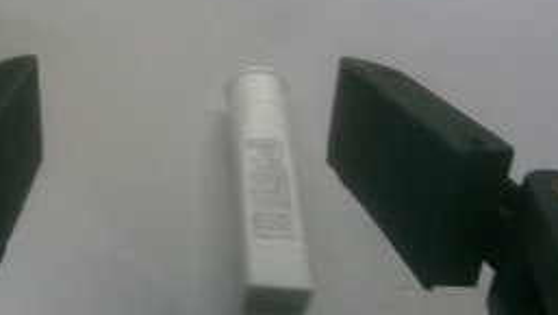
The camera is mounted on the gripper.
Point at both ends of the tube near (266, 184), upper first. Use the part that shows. (251, 71) and (283, 314)
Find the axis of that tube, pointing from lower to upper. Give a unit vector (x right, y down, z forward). (-0.11, -0.80, 0.58)
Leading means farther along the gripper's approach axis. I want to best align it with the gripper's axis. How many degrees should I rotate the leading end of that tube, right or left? turn it left by 5°
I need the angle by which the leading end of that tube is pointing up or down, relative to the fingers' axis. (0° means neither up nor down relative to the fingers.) up by 25°
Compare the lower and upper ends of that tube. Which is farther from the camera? the upper end
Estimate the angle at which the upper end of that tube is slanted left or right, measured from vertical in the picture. left by 7°
